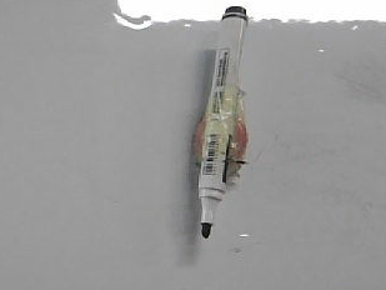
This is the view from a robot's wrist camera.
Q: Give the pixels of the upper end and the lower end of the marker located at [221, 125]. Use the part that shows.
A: [235, 6] and [208, 238]
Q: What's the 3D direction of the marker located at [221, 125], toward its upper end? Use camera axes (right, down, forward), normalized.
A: [0.11, -0.95, 0.30]
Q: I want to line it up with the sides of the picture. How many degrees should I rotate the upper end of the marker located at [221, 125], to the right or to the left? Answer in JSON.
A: {"turn": "left", "degrees": 7}
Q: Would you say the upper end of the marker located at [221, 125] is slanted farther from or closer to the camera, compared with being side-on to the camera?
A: farther
